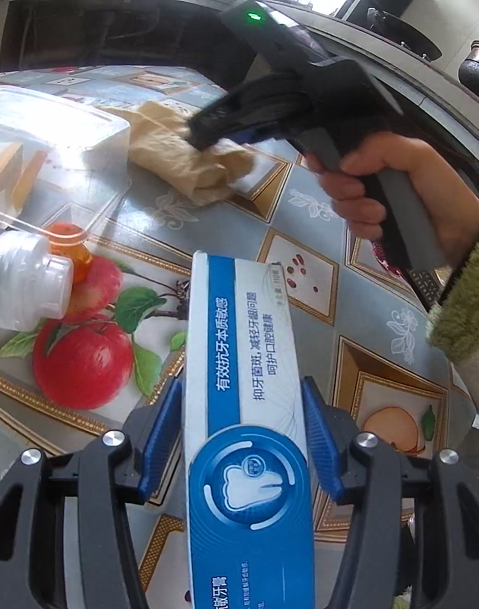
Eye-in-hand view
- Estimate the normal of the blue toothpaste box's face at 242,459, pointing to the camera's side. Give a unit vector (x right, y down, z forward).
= x=0.22, y=-0.59, z=-0.78
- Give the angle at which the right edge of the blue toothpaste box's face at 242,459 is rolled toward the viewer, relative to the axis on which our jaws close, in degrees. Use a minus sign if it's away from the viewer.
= -11
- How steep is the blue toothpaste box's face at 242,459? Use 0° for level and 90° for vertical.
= 10°
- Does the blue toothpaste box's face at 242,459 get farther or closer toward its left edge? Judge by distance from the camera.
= closer
